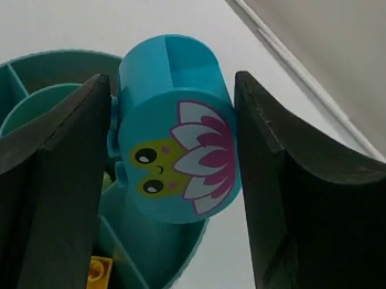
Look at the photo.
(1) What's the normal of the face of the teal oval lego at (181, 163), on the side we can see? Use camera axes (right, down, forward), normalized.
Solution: (0.11, 0.65, -0.75)
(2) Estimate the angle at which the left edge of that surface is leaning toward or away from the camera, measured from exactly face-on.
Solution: 7 deg toward
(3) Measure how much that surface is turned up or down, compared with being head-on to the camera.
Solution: 43 deg down
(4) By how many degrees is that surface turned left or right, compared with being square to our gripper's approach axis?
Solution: 7 deg right
